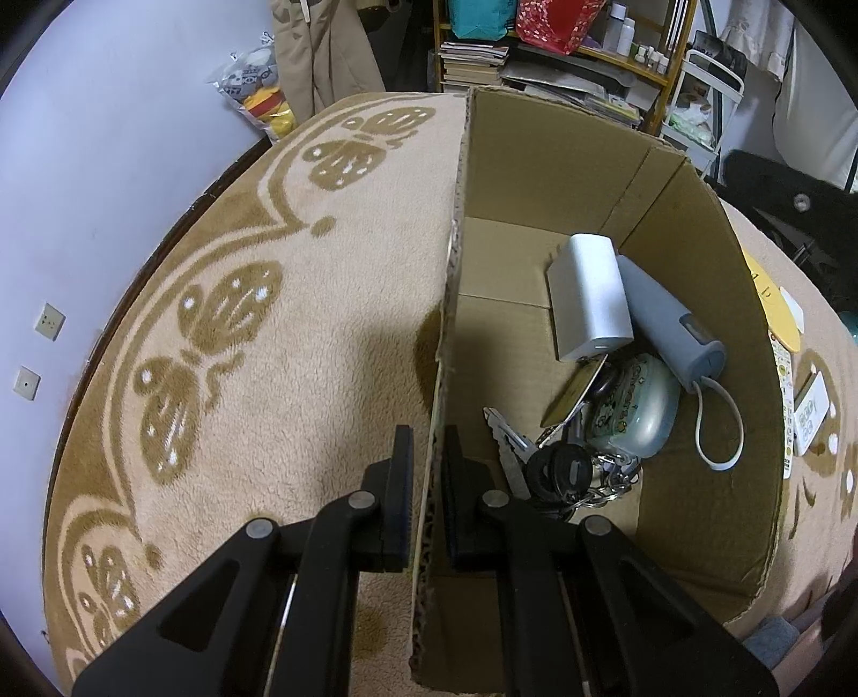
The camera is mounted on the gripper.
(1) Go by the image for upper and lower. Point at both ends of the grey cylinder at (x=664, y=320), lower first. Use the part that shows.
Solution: (x=707, y=386) and (x=615, y=258)
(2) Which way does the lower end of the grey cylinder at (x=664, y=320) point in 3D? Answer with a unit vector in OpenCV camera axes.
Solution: (0.03, 0.70, -0.71)
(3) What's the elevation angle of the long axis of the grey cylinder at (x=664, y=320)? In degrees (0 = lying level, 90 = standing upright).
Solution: 21 degrees.
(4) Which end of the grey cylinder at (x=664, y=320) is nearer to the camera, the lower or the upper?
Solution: Lower.
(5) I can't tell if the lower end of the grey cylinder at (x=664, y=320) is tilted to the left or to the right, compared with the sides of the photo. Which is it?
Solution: Right.
